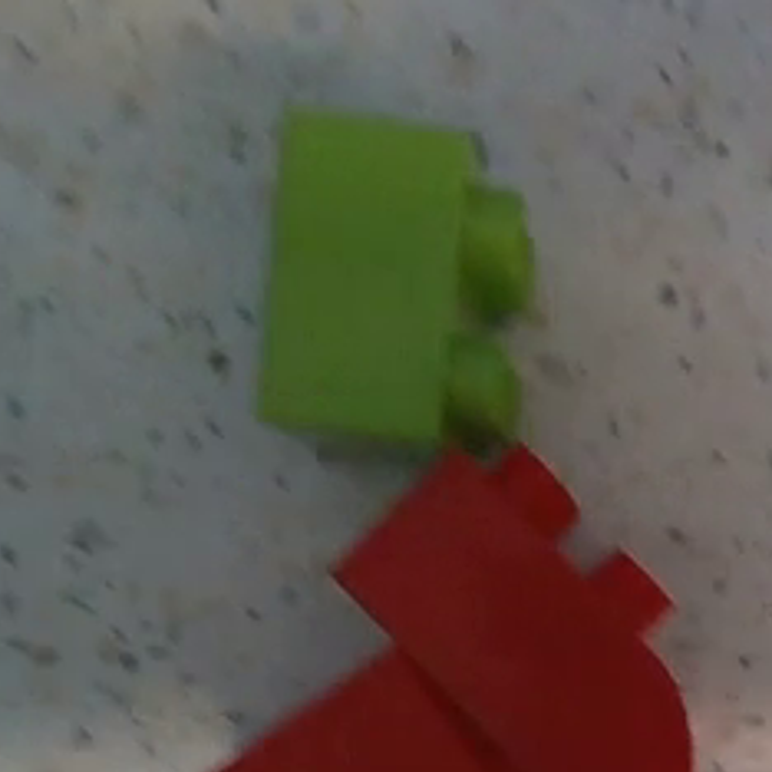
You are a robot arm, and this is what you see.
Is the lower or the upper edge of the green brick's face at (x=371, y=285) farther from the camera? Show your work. Normal (right, down, forward): [-0.19, -0.16, -0.97]
Result: upper
